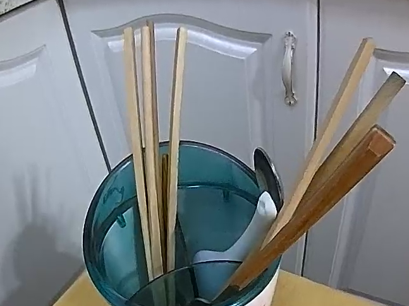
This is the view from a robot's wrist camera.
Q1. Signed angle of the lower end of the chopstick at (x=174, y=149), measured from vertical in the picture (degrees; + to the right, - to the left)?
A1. -3

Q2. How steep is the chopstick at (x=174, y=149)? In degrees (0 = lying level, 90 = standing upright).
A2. 58°.

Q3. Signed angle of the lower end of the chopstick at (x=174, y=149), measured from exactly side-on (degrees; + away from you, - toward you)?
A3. 3

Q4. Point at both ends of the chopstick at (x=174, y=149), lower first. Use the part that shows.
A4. (x=169, y=272) and (x=181, y=26)

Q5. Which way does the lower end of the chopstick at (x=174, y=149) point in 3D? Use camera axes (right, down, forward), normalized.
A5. (-0.06, 1.00, 0.05)

